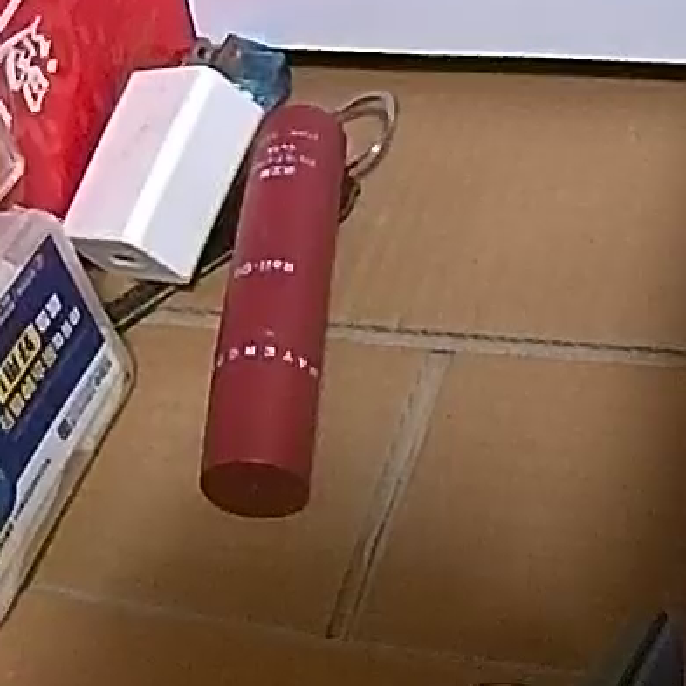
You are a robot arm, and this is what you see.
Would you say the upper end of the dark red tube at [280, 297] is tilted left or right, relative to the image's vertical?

right

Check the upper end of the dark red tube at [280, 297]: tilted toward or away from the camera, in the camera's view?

away

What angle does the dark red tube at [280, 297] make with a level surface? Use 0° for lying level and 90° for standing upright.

3°

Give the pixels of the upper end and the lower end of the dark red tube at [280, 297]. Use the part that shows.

[326, 79] and [245, 517]

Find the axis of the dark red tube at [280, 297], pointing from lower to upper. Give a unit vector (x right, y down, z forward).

x=0.11, y=-0.78, z=0.62

